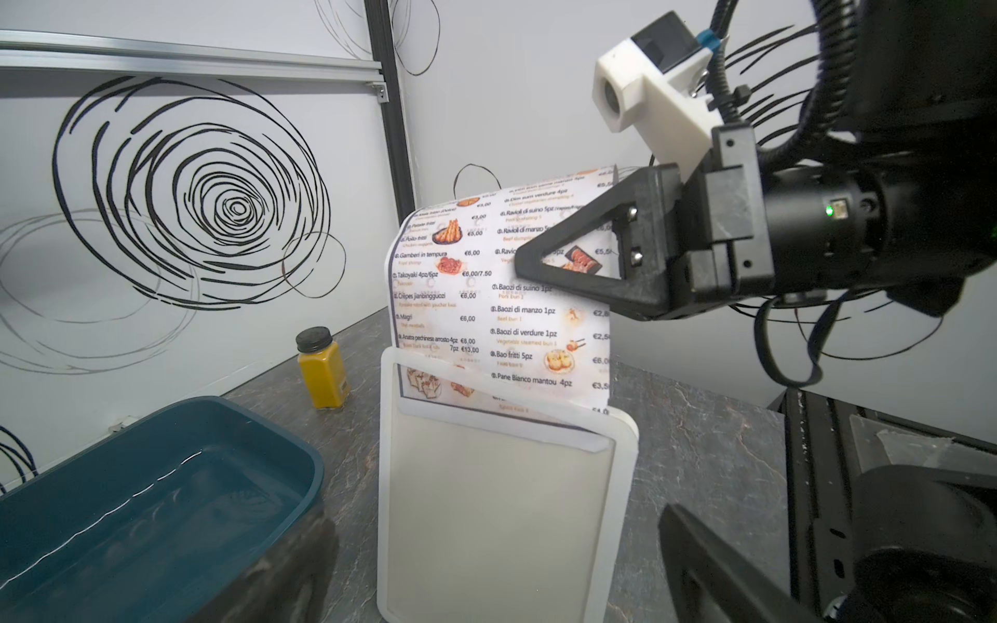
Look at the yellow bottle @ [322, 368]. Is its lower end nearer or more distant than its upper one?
More distant.
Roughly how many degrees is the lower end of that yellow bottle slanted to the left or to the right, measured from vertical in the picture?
15 degrees to the right.
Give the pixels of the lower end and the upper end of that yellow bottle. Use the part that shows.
[333, 409] and [311, 328]
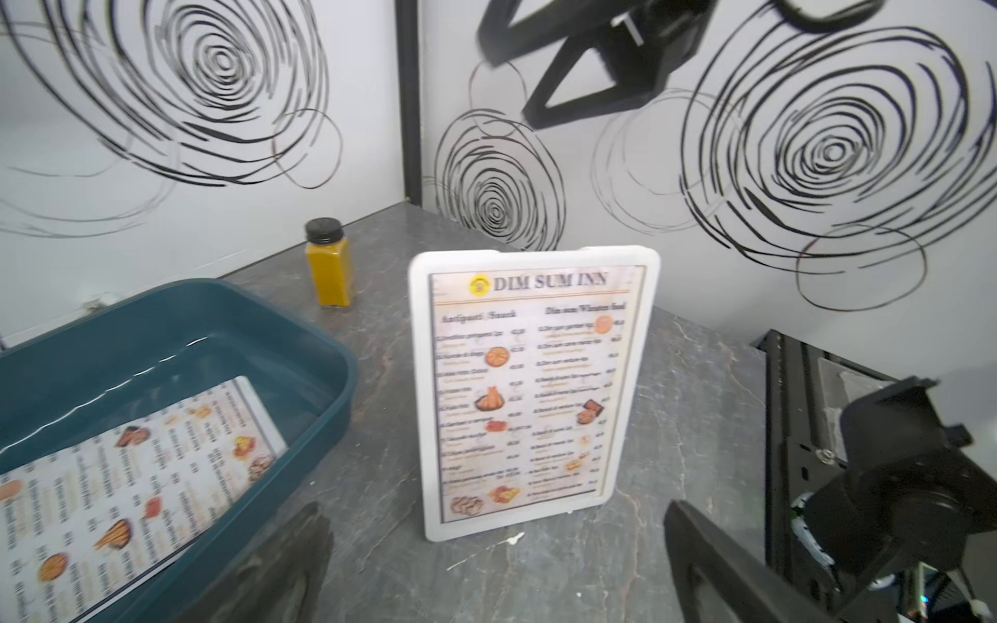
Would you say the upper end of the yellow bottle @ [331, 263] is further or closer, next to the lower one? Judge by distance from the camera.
Closer.
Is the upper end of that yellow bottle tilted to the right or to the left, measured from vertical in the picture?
To the left.
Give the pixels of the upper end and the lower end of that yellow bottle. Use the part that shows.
[321, 217] and [340, 307]
